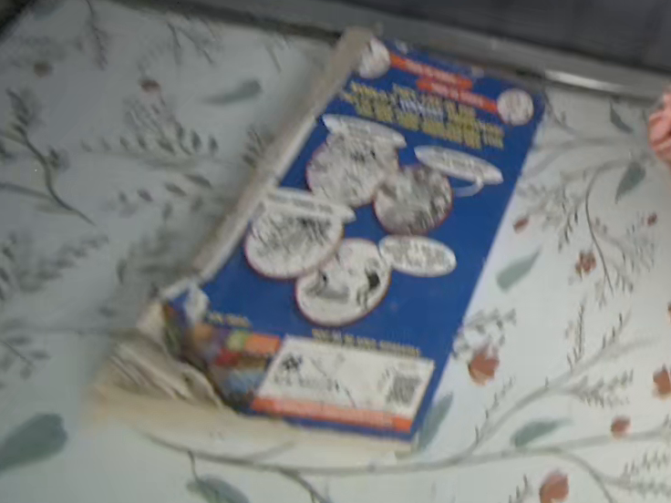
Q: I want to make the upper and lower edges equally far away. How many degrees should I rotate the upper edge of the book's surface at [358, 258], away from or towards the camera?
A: Turn it towards the camera by 19 deg.
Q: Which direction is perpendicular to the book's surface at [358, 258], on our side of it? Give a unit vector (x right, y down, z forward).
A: [0.00, -0.34, -0.94]
